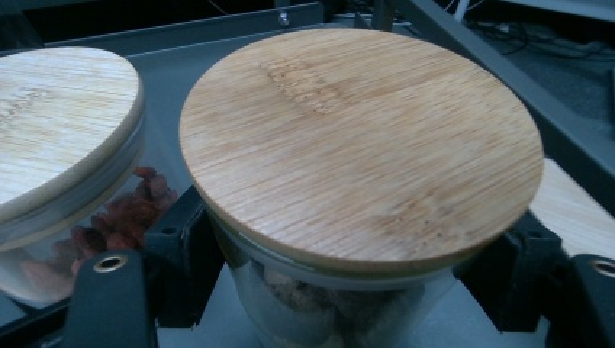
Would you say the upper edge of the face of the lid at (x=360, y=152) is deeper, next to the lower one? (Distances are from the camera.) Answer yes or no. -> yes
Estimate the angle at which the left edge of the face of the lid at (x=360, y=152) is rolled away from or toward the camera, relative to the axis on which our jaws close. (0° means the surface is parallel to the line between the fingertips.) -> toward by 1°
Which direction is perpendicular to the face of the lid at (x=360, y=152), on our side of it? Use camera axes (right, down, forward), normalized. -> x=0.02, y=-0.63, z=-0.77
